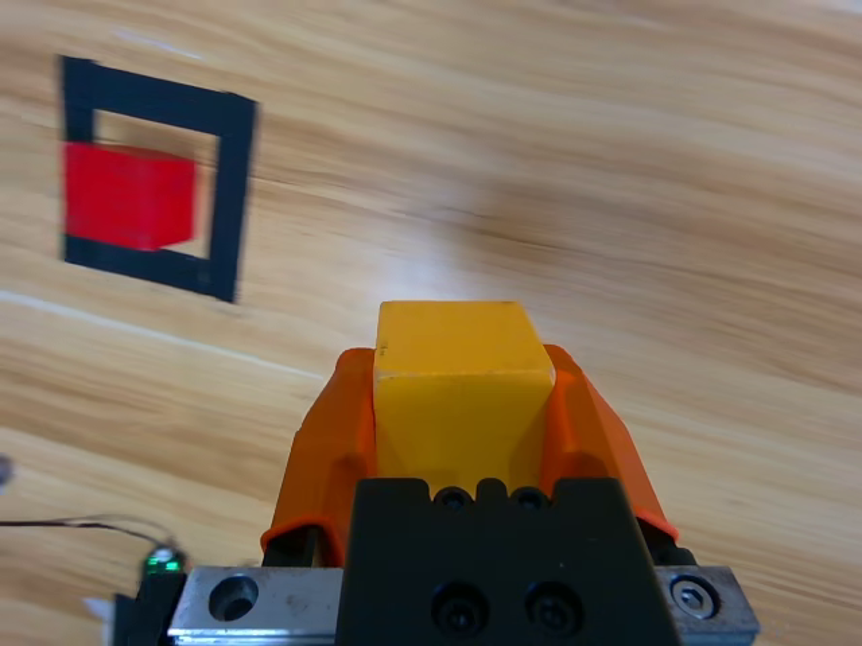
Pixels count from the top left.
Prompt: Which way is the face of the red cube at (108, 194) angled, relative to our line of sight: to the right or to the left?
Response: left

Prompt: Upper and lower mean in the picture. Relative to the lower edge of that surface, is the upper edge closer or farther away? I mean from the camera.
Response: closer

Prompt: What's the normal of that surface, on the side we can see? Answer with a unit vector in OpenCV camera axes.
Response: x=-0.13, y=0.34, z=-0.93

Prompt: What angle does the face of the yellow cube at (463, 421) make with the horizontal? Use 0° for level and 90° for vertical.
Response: 13°

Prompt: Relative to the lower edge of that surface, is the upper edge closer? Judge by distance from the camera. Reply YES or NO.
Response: YES

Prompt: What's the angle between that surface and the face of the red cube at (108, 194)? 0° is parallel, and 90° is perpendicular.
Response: 11°

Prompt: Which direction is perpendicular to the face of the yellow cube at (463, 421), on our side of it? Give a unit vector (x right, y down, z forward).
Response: x=0.05, y=0.42, z=-0.91

